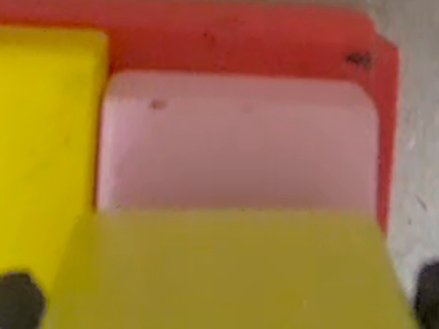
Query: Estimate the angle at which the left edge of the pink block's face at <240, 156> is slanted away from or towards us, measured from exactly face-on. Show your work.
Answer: Normal (right, down, forward): [0.03, 0.24, -0.97]
Result: 3° towards us.
